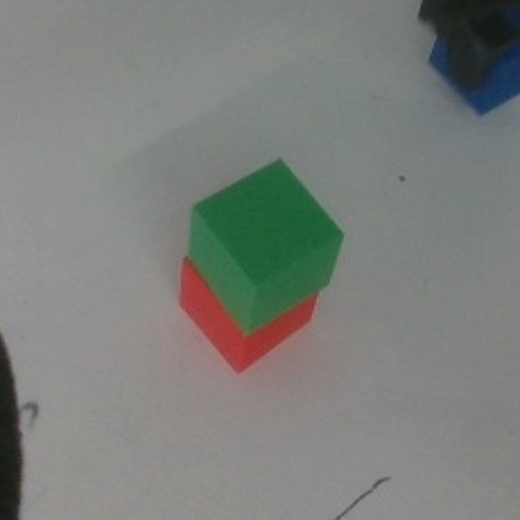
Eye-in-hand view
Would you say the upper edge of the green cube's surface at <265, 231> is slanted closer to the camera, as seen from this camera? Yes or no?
no
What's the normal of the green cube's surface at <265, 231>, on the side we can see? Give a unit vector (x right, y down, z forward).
x=0.11, y=-0.43, z=-0.89
